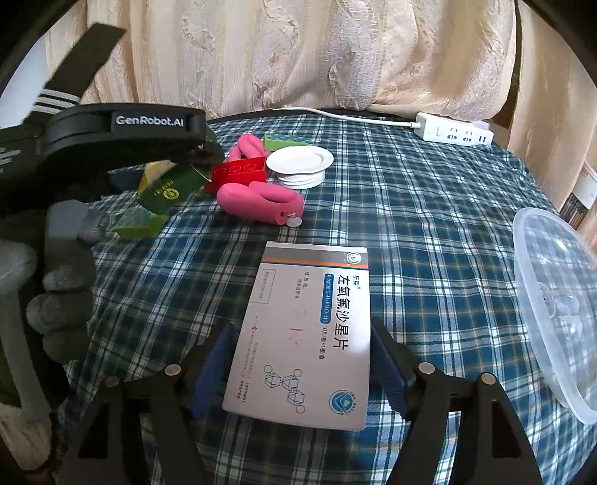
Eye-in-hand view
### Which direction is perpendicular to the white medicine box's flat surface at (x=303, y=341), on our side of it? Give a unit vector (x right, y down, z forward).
x=-0.09, y=-0.72, z=-0.69

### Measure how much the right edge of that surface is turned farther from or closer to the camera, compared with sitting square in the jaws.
5 degrees closer to the camera.

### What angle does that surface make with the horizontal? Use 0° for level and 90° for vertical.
4 degrees.

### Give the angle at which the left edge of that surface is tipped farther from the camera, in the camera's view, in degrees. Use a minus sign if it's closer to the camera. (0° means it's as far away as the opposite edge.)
4

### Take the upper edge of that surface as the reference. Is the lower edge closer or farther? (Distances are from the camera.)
Closer.

